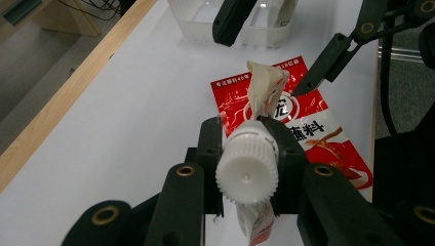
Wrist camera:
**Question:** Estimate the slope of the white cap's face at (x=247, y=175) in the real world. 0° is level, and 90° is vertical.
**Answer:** 40 deg

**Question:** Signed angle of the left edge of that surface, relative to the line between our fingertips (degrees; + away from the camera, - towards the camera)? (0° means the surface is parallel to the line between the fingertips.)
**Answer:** 5

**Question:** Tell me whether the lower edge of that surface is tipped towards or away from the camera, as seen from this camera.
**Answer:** Away

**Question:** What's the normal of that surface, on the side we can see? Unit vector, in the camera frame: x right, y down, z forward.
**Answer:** x=-0.08, y=0.16, z=-0.98

